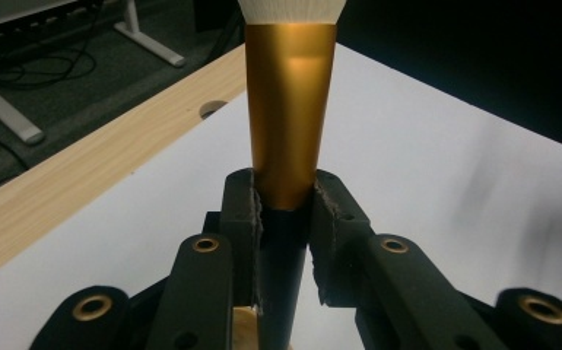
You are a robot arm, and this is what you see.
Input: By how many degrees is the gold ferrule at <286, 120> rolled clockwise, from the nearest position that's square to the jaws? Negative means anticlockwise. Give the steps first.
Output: Ends: lower <282, 208>; upper <291, 23>
Axis, upper to lower (right, down, forward): (-0.04, 0.89, 0.45)
Fingers: (-0.08, -0.30, 0.95)
Result: 0
